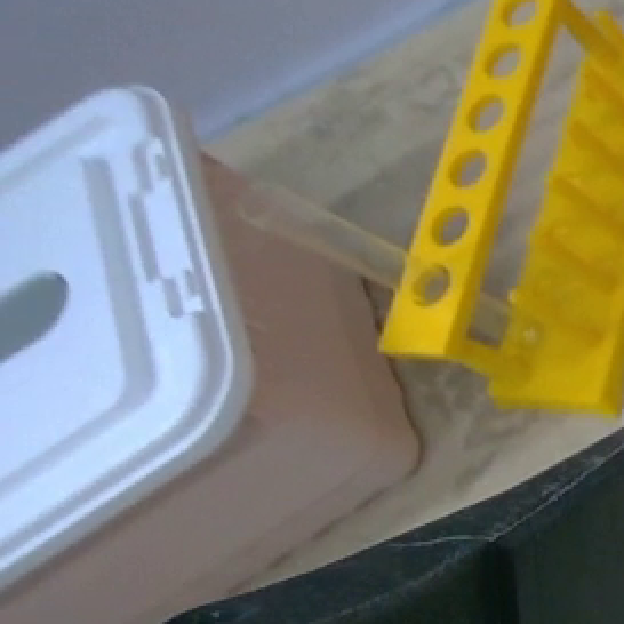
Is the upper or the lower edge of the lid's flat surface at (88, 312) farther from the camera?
the upper edge

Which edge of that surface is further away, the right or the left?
the left edge

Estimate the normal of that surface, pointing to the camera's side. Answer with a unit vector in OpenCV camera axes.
(-0.67, -0.35, -0.65)

